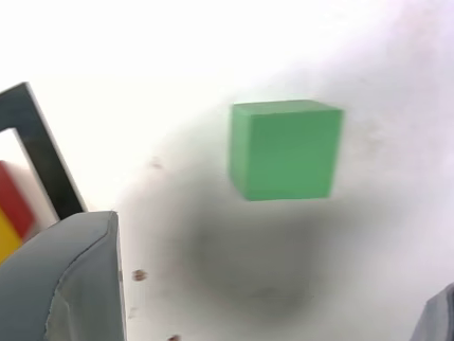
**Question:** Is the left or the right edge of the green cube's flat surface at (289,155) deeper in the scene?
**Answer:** Right

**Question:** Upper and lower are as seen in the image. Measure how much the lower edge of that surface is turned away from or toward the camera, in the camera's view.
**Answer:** 16 degrees away

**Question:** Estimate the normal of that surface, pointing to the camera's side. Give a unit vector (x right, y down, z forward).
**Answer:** [0.17, 0.29, -0.94]

